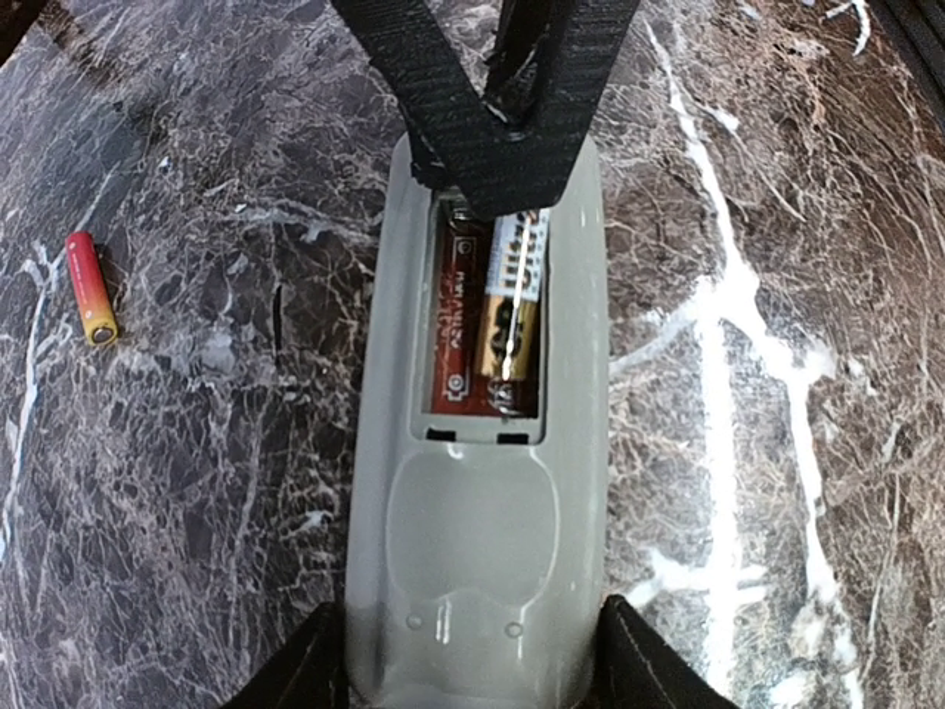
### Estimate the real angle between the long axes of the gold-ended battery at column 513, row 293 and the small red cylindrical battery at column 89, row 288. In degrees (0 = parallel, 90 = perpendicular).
49°.

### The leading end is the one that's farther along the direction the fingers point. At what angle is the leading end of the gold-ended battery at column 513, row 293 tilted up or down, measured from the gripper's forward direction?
Up by 71°.

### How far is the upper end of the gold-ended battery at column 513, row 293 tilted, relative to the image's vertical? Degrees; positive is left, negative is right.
-8

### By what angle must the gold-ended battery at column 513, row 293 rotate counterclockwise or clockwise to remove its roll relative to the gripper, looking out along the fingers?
Turn it counterclockwise by 9°.

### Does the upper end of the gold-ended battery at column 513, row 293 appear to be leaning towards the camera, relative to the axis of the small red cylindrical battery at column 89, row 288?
Yes.

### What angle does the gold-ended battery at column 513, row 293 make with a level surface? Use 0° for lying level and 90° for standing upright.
18°.

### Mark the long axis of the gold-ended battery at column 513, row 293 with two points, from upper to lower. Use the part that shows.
column 524, row 206 and column 500, row 380

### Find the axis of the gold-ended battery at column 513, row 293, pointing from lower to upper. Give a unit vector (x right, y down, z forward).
x=0.14, y=-0.99, z=-0.08

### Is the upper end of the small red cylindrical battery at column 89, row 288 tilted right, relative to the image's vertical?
No.

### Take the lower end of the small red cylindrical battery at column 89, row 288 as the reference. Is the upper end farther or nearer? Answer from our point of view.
Farther.

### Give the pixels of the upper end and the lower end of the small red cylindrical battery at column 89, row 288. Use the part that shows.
column 75, row 232 and column 106, row 344

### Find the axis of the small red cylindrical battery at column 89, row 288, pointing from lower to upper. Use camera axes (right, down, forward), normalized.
x=-0.59, y=-0.77, z=0.25

